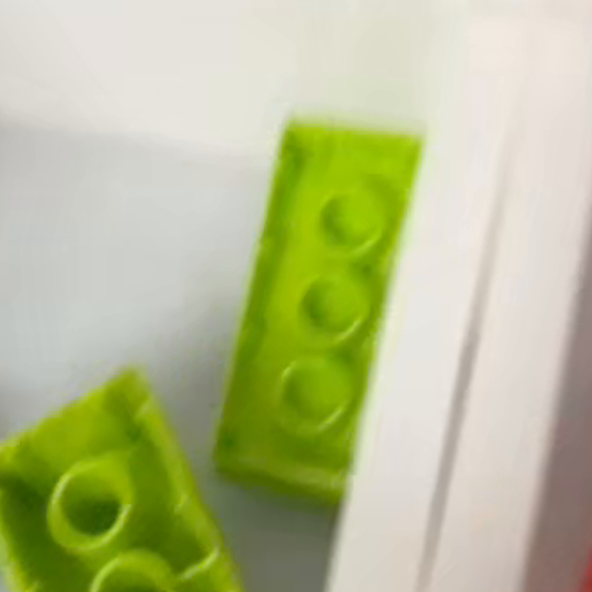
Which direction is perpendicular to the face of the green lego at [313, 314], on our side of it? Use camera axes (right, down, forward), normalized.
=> x=-0.21, y=-0.47, z=-0.86
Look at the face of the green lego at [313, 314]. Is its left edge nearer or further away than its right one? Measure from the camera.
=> Further away
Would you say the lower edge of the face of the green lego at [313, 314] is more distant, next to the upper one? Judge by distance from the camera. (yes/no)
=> No
